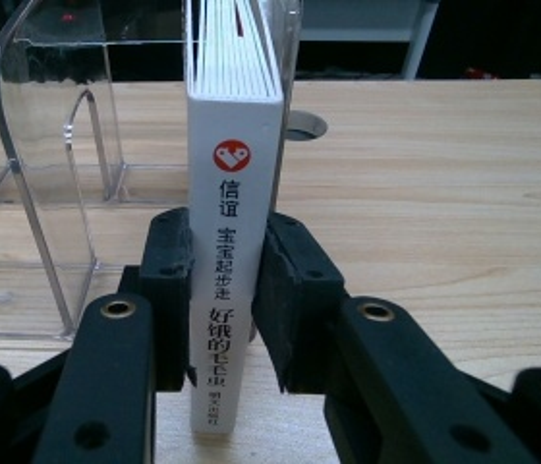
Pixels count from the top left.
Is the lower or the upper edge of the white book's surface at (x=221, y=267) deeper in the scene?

lower

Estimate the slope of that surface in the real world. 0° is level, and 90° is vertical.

82°

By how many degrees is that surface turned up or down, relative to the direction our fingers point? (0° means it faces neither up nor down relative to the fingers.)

17° down

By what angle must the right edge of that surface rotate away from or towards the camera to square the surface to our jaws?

turn it 2° away from the camera

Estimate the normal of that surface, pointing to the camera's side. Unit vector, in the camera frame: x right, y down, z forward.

x=0.13, y=0.57, z=-0.81

